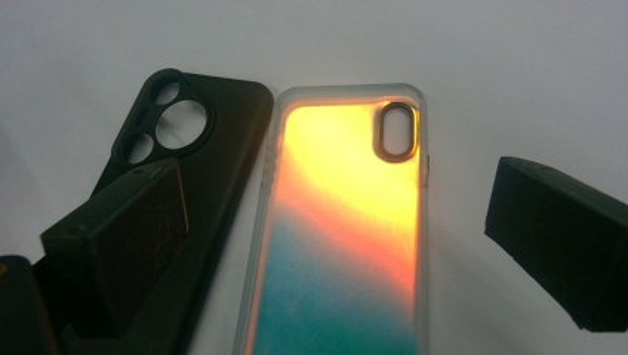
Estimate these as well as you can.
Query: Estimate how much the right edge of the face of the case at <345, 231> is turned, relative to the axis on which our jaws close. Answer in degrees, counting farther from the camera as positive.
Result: -10
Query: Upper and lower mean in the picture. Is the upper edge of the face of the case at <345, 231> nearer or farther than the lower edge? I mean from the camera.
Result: farther
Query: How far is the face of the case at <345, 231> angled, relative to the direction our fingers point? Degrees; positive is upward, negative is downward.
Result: 39
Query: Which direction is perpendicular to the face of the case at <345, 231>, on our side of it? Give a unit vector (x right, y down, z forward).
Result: (-0.17, -0.36, -0.92)
